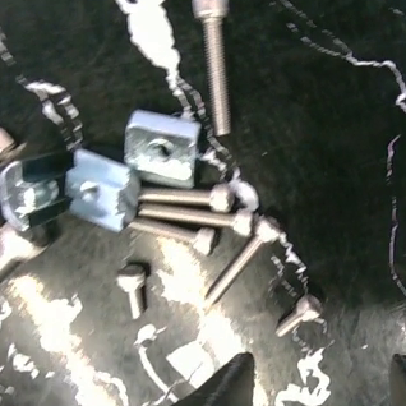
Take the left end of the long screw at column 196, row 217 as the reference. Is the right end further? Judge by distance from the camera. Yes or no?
No
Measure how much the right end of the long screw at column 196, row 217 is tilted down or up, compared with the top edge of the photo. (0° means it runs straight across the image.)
Down by 7°
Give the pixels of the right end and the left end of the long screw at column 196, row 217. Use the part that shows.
column 252, row 224 and column 137, row 209
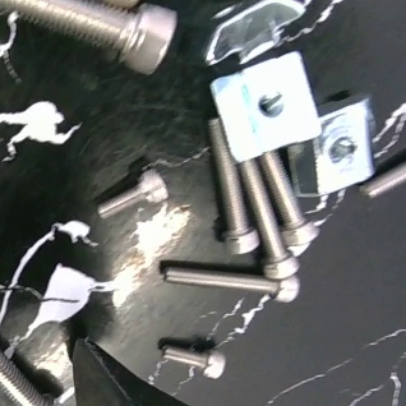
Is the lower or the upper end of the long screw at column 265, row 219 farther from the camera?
Lower
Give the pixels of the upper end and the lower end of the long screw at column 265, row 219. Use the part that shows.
column 245, row 161 and column 284, row 278
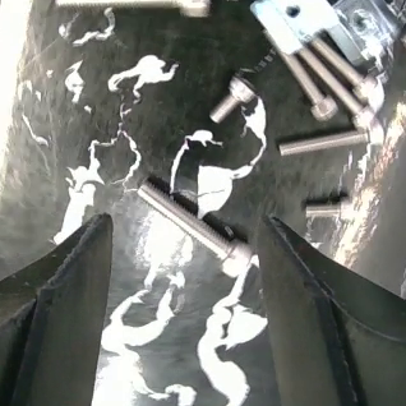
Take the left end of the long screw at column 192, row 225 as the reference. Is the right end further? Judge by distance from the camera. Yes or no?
Yes
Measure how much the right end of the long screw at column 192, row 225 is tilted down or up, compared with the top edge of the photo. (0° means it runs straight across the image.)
Down by 35°
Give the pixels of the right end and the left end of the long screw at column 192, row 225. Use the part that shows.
column 246, row 263 and column 139, row 187
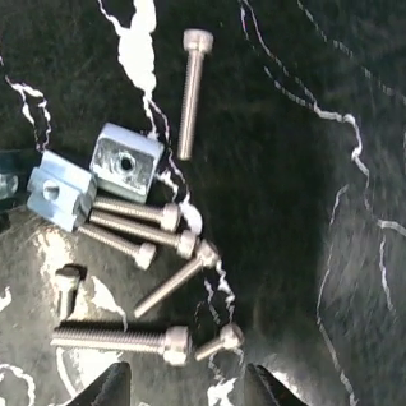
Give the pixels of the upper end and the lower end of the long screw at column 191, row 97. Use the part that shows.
column 199, row 29 and column 184, row 159
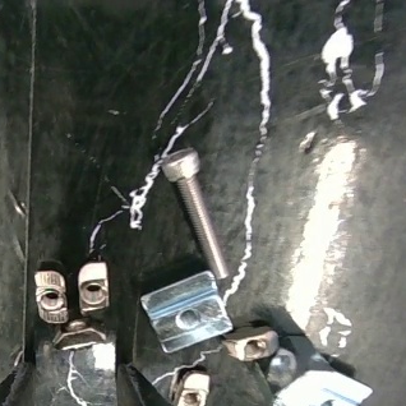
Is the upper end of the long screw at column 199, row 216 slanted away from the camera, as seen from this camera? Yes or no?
No
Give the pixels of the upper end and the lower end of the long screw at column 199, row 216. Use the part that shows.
column 176, row 152 and column 222, row 279
